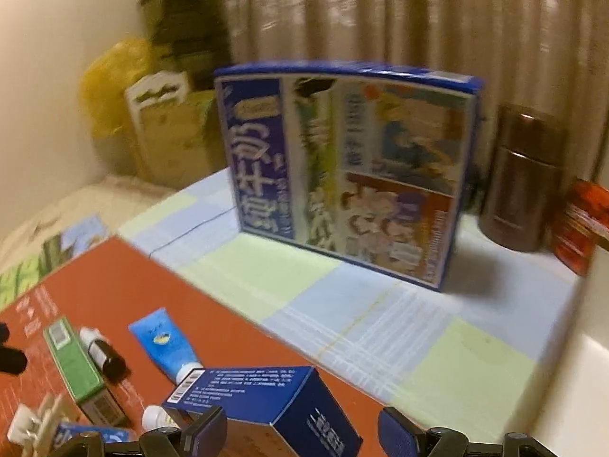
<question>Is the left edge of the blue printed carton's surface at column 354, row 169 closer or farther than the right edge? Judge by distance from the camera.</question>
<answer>farther</answer>
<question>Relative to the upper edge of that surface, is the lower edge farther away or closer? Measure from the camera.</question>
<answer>farther away</answer>
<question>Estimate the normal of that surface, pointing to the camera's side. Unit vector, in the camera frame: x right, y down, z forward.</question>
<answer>(-0.50, 0.48, -0.72)</answer>
